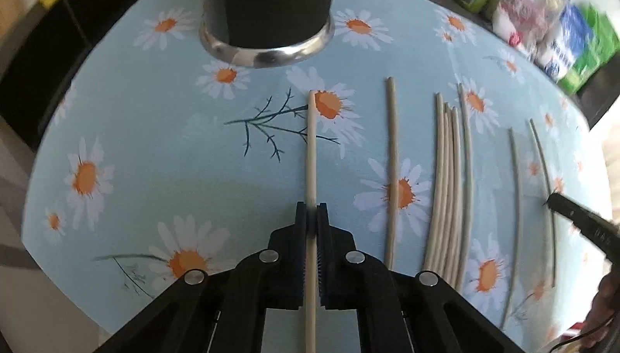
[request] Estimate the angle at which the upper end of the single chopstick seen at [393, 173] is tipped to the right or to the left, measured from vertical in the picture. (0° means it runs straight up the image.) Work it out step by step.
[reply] Ends: upper [389, 76]; lower [387, 269]
Result: 0°
